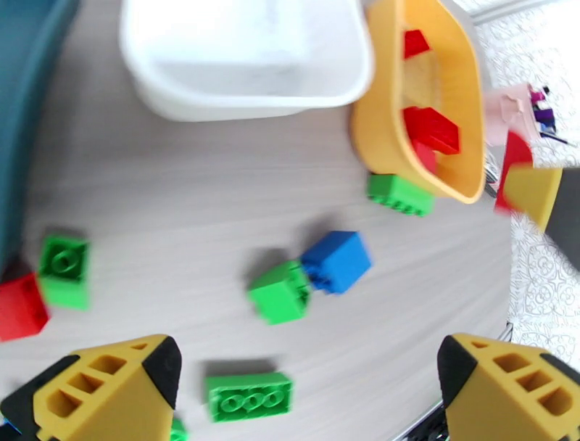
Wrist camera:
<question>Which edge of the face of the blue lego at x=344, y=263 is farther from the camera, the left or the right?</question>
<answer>right</answer>
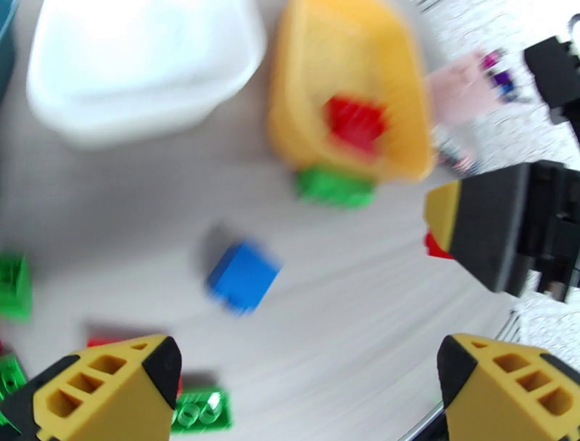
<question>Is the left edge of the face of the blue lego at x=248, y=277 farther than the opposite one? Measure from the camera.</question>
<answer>no</answer>
